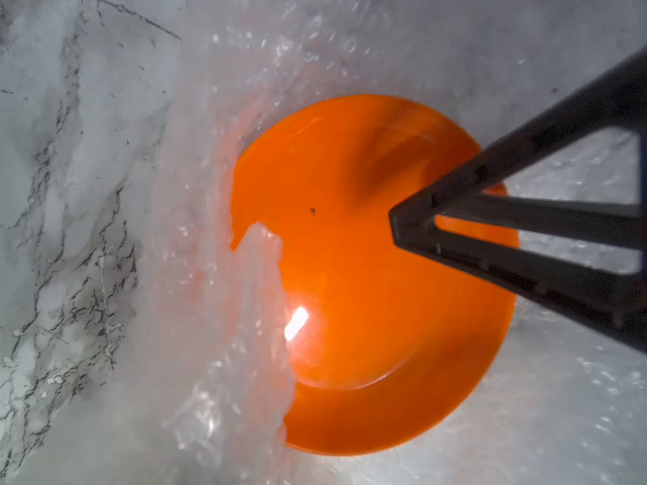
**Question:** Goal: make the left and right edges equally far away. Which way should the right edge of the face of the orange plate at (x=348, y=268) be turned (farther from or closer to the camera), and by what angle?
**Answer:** Turn it 22° closer to the camera.

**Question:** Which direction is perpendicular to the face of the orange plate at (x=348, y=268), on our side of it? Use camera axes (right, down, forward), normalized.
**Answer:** (0.32, -0.01, -0.95)

